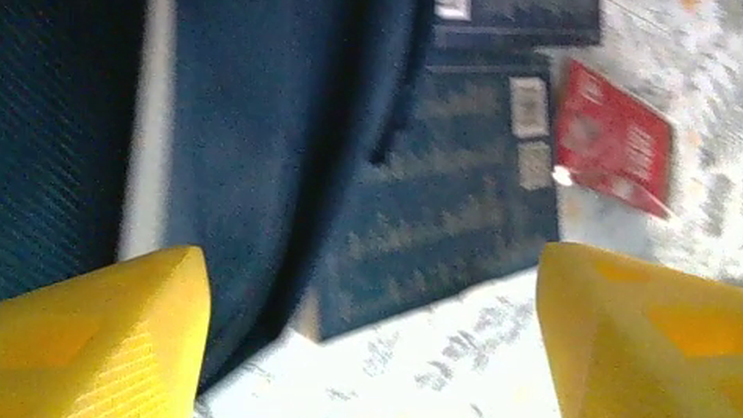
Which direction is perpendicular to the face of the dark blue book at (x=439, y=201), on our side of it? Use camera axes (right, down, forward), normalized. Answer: (0.64, 0.12, -0.76)
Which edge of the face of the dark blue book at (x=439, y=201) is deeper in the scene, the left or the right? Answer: right
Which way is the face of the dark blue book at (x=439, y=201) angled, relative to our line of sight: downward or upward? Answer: down
